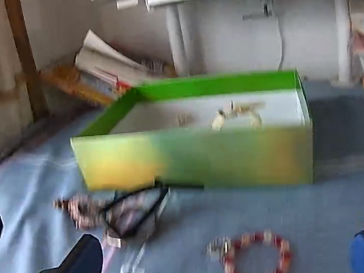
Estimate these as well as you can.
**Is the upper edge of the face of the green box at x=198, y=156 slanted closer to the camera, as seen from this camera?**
yes

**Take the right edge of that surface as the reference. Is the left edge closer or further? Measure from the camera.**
further

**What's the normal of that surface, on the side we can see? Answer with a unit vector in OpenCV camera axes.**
[-0.24, 0.46, -0.85]

